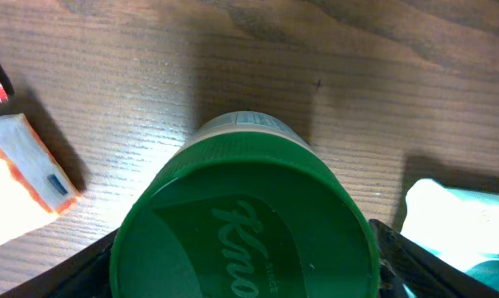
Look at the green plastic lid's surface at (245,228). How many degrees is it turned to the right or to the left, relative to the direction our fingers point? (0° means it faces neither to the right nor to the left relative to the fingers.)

right by 1 degree

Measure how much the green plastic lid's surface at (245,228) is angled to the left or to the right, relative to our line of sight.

left by 1 degree

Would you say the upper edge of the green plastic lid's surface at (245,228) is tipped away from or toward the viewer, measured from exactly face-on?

toward

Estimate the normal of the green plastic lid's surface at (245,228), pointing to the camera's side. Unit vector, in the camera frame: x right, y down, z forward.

x=0.00, y=0.25, z=-0.97

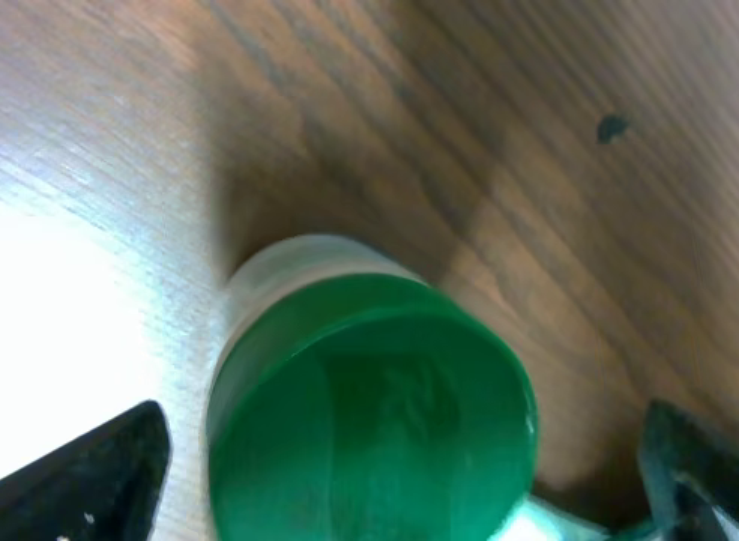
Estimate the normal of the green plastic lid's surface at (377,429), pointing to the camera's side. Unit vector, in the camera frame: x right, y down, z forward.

x=0.28, y=0.18, z=-0.94

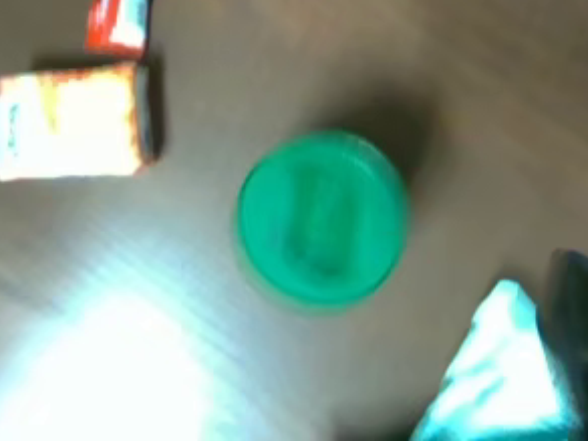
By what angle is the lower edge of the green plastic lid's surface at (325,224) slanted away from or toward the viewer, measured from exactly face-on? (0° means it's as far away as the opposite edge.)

away by 2 degrees

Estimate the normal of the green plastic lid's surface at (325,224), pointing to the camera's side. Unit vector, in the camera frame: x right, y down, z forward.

x=-0.08, y=0.02, z=-1.00

